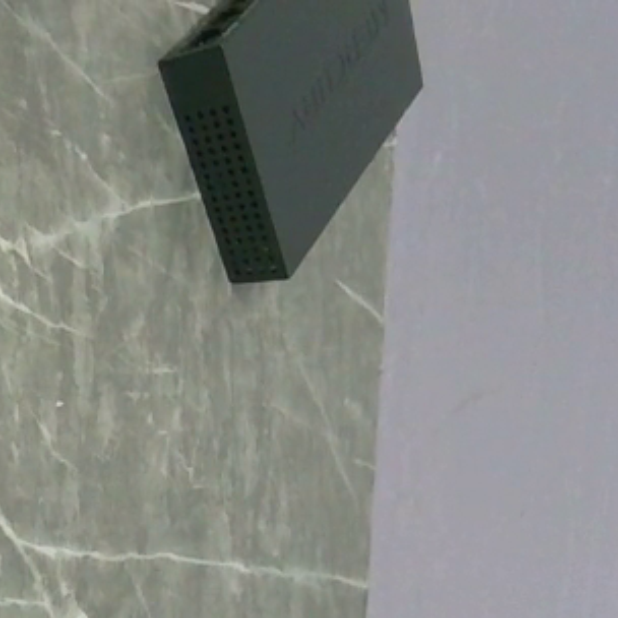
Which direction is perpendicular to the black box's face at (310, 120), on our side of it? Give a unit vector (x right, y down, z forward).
[0.91, -0.01, -0.42]
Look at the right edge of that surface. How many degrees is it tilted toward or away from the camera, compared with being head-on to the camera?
65° away
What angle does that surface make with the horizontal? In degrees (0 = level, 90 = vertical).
1°
